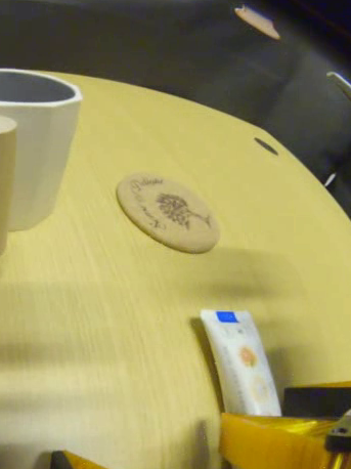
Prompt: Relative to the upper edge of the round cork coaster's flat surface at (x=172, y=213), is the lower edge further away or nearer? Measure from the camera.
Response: nearer

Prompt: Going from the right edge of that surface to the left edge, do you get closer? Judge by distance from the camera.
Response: yes

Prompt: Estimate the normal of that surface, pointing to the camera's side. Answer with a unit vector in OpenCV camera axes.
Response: x=0.46, y=-0.63, z=-0.62

